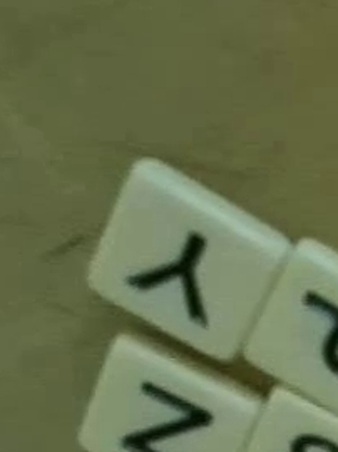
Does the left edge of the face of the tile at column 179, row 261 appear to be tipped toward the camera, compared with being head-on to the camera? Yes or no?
No
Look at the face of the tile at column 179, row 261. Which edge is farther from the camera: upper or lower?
The lower edge
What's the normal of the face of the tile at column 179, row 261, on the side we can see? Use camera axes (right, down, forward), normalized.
x=-0.40, y=0.33, z=-0.86
